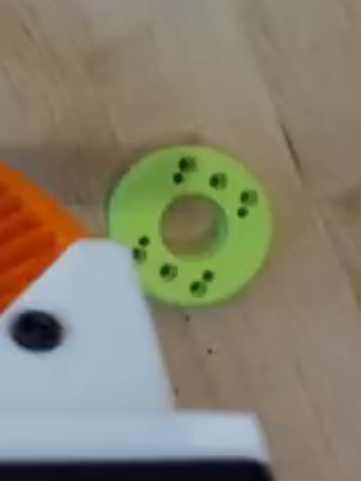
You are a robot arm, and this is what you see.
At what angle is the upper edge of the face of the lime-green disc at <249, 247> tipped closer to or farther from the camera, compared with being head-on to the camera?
closer to the camera by 8°
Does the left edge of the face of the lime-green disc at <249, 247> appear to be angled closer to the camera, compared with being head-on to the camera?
yep
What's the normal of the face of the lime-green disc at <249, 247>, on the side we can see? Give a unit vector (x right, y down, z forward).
x=0.30, y=0.12, z=-0.95
